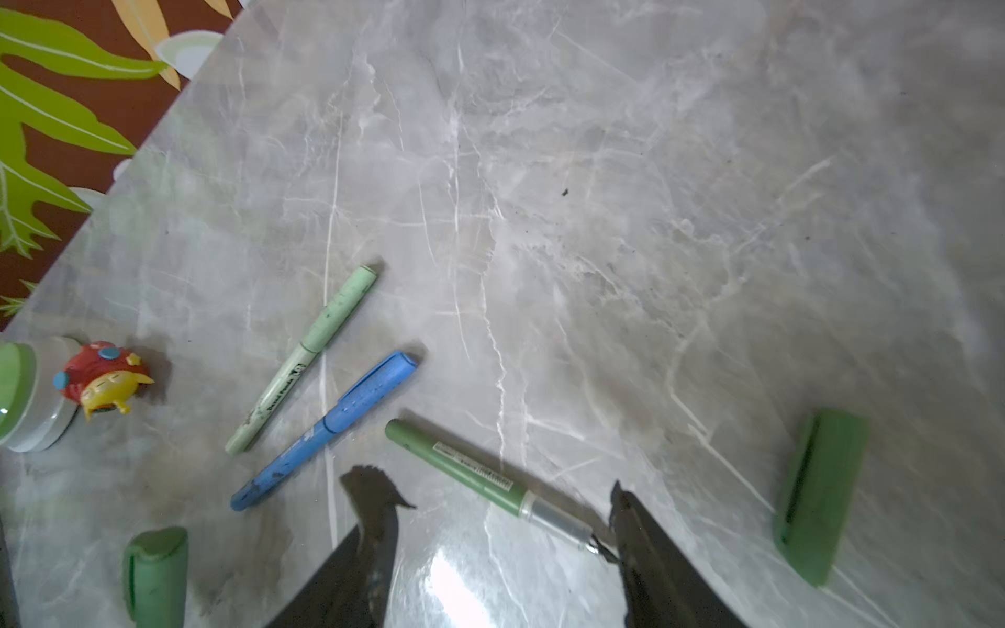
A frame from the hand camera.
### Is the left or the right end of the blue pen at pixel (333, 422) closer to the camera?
the right end

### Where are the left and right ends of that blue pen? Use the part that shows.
(234, 511) and (410, 355)

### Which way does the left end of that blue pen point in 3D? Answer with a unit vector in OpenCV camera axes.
x=-0.77, y=0.63, z=0.12

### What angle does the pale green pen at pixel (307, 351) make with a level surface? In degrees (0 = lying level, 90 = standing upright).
1 degree

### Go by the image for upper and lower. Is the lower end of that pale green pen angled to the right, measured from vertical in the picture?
no

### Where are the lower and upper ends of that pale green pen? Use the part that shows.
(228, 453) and (370, 268)

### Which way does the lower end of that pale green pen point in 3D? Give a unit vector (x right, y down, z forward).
x=-0.65, y=0.76, z=0.05

